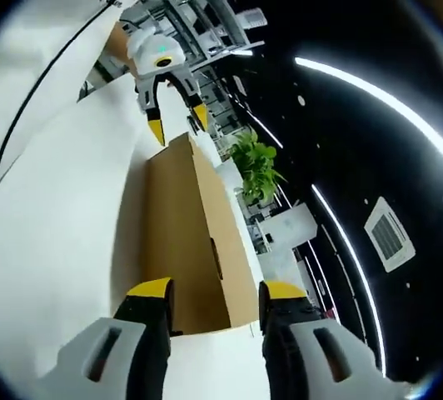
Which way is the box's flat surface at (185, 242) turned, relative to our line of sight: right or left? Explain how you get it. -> Normal (right, down, forward): [-0.46, -0.51, -0.73]
Result: Left.
